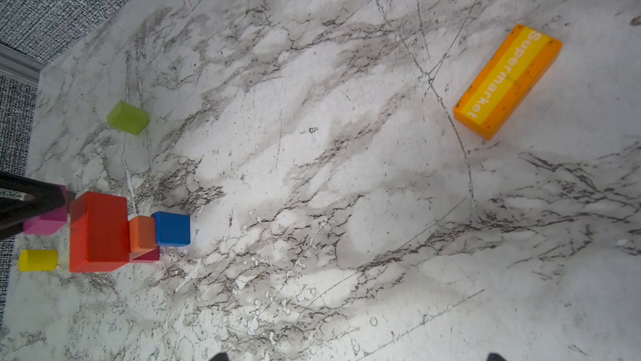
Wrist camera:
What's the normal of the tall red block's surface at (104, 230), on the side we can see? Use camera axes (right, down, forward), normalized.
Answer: (0.82, -0.39, -0.42)
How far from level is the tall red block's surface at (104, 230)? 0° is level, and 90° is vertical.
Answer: 90°
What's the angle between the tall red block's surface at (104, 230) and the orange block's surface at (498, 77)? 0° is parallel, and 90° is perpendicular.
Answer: 88°
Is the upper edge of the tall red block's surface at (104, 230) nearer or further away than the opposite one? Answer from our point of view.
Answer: further away
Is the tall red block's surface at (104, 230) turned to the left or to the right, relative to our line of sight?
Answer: right
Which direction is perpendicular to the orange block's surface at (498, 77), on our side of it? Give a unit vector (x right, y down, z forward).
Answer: (-0.56, -0.26, -0.78)
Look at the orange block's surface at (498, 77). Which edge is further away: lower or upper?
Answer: upper
